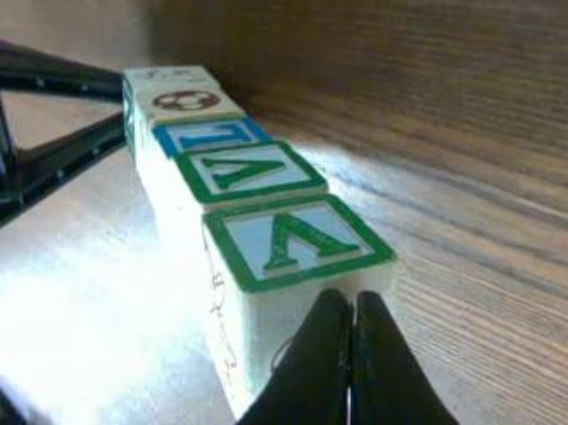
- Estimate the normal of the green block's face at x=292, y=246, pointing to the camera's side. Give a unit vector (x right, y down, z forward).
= [0.03, -0.88, -0.47]
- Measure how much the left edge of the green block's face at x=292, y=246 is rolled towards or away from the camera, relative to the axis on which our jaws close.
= 4° towards the camera
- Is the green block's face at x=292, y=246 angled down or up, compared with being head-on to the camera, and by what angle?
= 59° up
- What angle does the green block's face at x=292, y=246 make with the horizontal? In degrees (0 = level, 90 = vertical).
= 90°
